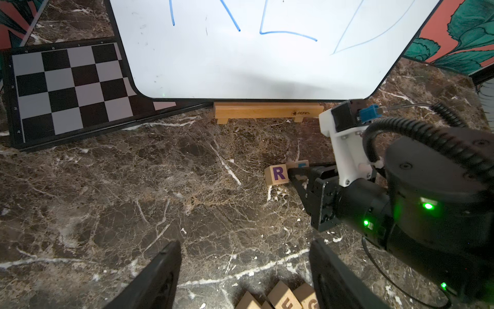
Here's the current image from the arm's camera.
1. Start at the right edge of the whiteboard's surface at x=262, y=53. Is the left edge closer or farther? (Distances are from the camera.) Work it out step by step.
Normal (right, down, forward): [0.23, 0.75, -0.62]
Result: closer
